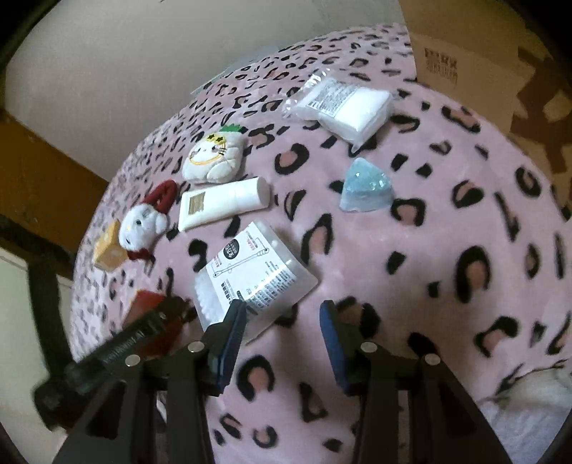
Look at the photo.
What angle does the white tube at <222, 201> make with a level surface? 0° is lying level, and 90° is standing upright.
1 deg
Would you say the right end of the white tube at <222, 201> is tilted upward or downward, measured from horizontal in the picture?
up
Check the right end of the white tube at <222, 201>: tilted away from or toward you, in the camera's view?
toward
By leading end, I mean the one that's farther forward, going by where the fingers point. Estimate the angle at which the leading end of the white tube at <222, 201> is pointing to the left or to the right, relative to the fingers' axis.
left by 67 deg
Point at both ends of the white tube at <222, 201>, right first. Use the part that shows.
<270, 190> and <174, 215>
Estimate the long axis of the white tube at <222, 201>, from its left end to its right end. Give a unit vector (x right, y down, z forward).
x=0.92, y=-0.11, z=-0.39
